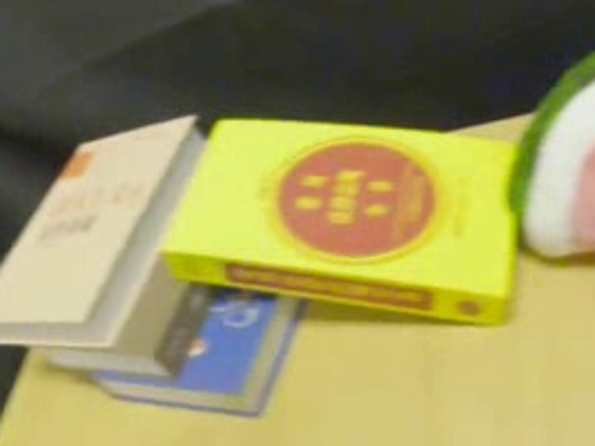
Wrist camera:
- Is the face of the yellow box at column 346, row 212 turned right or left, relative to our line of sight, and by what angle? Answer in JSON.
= {"direction": "left", "degrees": 5}
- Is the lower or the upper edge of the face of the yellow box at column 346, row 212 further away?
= upper
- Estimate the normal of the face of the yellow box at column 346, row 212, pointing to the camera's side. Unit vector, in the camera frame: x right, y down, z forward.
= [-0.12, -0.65, -0.75]
